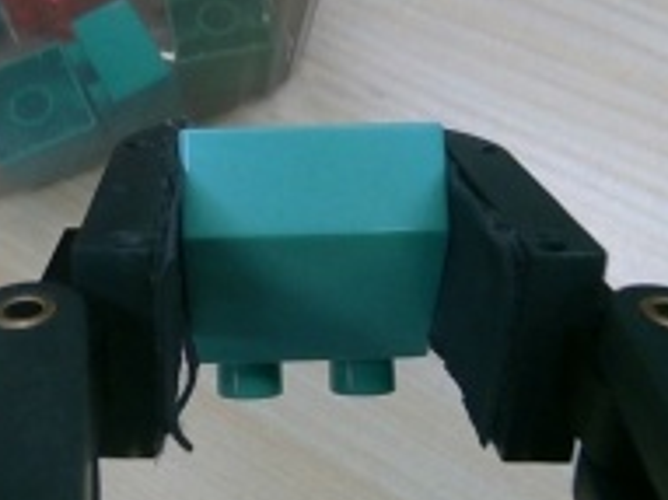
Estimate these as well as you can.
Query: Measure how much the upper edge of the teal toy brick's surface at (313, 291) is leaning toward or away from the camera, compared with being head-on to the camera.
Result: toward the camera by 34 degrees
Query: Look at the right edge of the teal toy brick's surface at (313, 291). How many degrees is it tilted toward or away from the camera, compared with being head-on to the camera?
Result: away from the camera by 6 degrees
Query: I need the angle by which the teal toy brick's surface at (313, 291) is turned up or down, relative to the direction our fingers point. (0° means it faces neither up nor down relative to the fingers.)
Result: down by 4 degrees
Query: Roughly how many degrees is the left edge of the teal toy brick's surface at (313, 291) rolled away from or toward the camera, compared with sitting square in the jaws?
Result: 0 degrees
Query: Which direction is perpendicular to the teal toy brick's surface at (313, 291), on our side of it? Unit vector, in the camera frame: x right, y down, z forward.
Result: (0.11, 0.51, -0.85)
